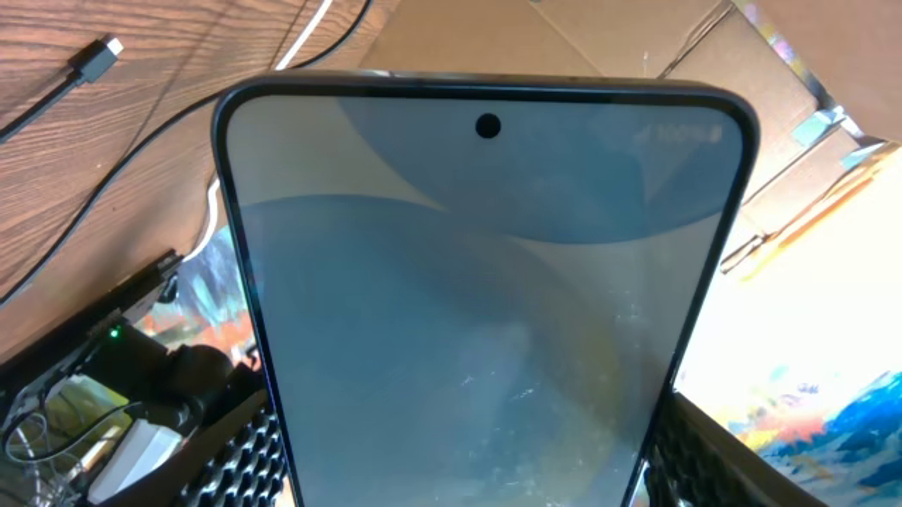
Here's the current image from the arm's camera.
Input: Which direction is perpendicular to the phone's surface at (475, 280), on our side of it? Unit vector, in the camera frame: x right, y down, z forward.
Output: (0.00, 0.47, -0.88)
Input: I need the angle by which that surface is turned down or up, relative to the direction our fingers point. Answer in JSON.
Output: {"direction": "down", "degrees": 2}
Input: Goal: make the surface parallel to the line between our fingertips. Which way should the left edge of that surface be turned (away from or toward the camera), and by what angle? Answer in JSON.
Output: {"turn": "away", "degrees": 1}
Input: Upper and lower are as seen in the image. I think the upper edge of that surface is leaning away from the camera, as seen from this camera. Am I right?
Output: No
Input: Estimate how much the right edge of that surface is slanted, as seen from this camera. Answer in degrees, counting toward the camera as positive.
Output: -3
